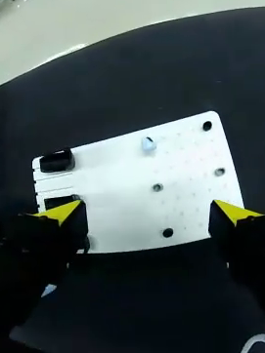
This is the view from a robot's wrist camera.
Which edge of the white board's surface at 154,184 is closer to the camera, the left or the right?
Right.
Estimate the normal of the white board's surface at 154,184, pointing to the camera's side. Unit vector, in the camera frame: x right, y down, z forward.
(-0.28, -0.03, -0.96)
